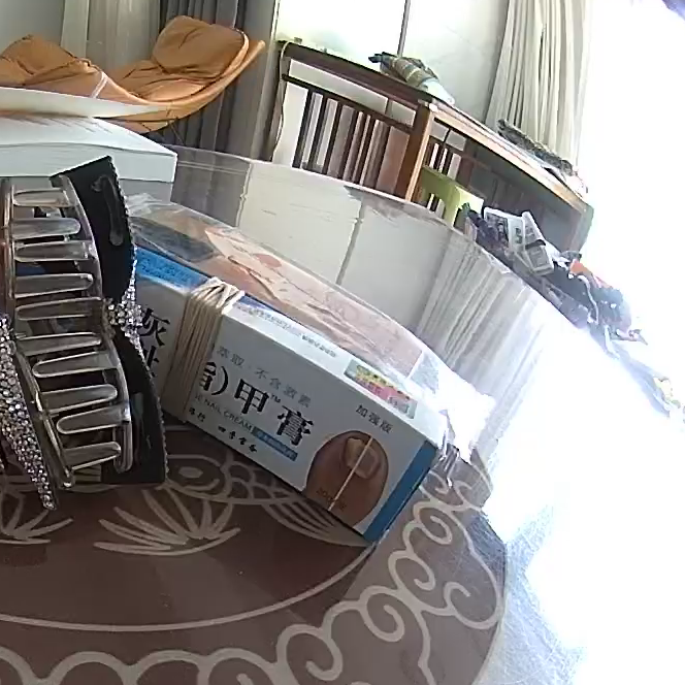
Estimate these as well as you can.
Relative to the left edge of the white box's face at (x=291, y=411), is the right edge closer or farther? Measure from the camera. Closer
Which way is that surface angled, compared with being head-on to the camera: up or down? Down
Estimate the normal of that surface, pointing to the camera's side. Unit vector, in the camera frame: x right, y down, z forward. x=-0.20, y=0.33, z=-0.92
